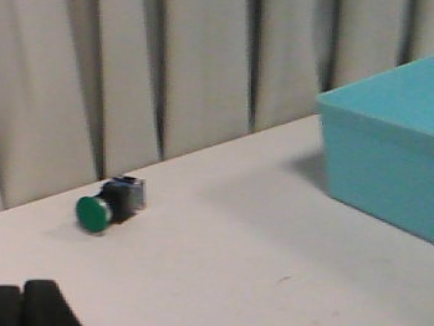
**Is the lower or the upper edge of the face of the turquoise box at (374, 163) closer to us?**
Upper.

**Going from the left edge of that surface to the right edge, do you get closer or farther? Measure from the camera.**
Closer.

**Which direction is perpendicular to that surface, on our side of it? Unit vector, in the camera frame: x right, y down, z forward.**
[-0.76, 0.40, -0.51]

